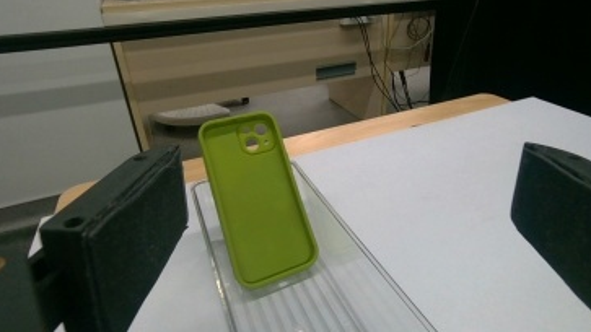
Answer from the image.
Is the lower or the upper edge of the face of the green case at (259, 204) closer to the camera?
lower

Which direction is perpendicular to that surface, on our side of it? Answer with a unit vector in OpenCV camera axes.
x=0.22, y=-0.27, z=-0.94

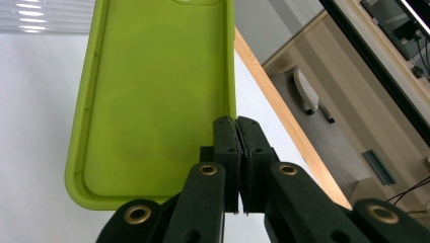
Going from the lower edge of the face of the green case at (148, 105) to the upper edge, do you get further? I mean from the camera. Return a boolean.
true

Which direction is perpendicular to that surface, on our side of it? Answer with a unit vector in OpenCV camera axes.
x=0.06, y=-0.19, z=-0.98

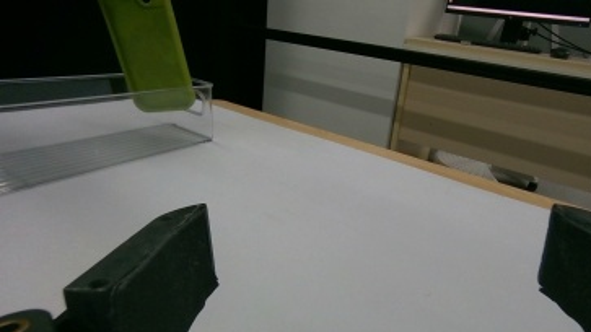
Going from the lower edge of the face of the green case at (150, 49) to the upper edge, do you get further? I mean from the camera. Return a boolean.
false

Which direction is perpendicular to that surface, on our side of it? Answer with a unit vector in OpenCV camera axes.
x=0.12, y=0.43, z=-0.90

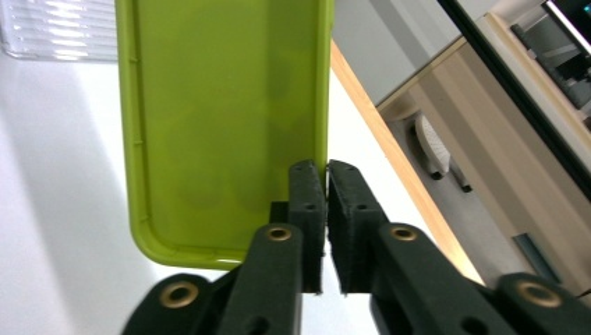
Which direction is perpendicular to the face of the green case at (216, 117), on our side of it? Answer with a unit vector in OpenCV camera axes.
x=-0.01, y=0.15, z=-0.99

